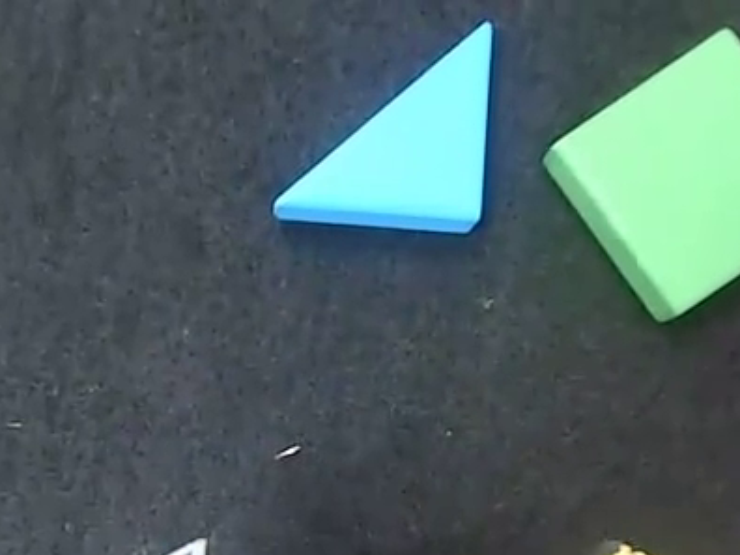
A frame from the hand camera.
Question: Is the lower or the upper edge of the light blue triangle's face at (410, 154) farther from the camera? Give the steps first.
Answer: Normal (right, down, forward): (0.08, -0.22, -0.97)
Result: the upper edge

